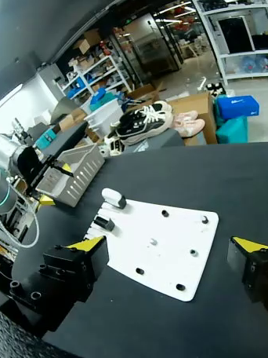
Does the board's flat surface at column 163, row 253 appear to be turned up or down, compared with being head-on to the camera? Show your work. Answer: Normal (right, down, forward): (-0.52, -0.63, -0.58)
Result: up
